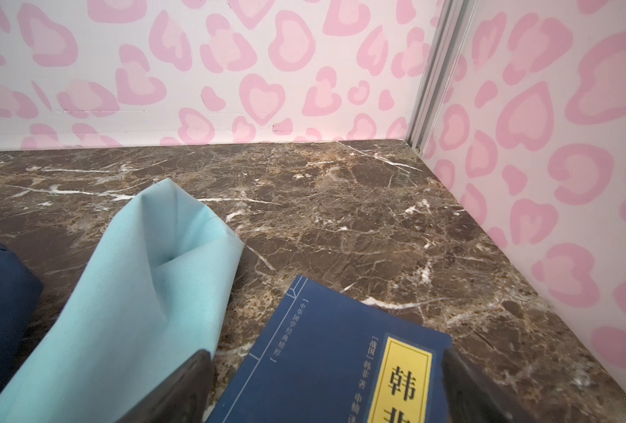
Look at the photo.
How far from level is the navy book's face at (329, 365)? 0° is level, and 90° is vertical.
5 deg
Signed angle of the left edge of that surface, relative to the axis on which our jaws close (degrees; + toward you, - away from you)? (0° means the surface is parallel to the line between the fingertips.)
1
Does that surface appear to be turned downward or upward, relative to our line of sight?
up
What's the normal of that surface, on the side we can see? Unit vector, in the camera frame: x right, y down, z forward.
[-0.01, -0.70, -0.72]
